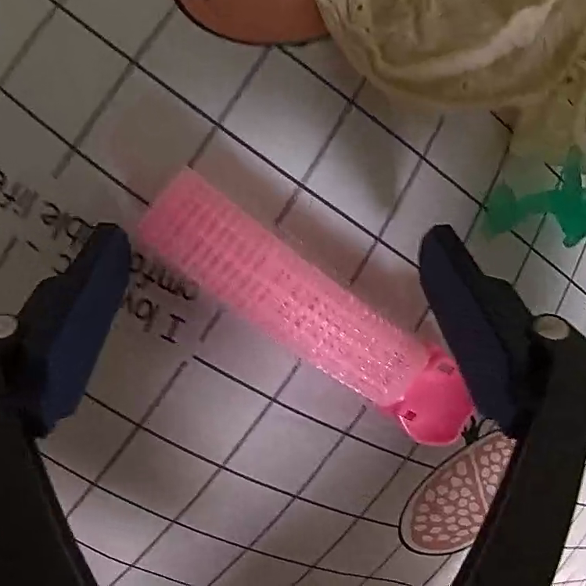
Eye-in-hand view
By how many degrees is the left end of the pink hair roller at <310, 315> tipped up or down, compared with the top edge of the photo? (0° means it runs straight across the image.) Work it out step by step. Ends: left <157, 196>; right <471, 418>
Result: 35° up.
